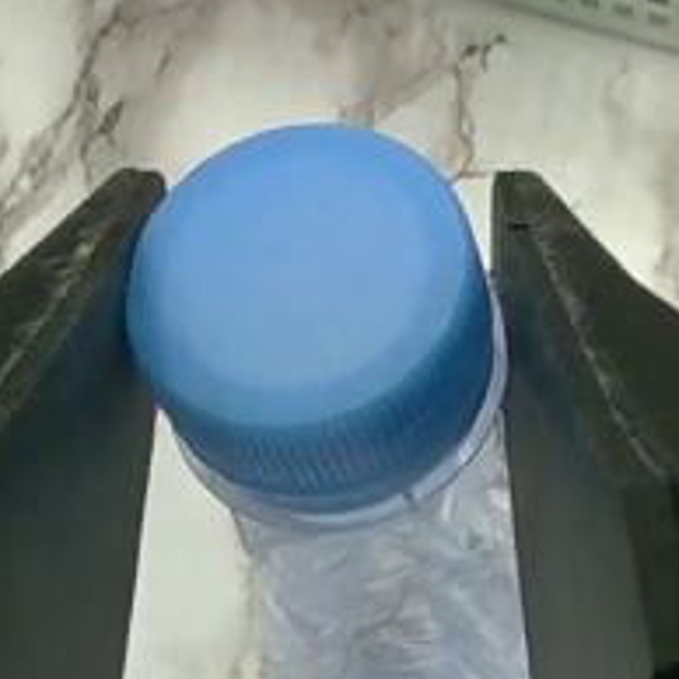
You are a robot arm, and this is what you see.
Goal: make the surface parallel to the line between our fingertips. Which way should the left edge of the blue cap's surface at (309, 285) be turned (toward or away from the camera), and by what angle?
turn it toward the camera by 5 deg
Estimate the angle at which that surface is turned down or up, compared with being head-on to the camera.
up by 31 deg
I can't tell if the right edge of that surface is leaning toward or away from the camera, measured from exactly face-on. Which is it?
toward the camera
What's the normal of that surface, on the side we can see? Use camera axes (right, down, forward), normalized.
x=-0.11, y=-0.48, z=-0.87
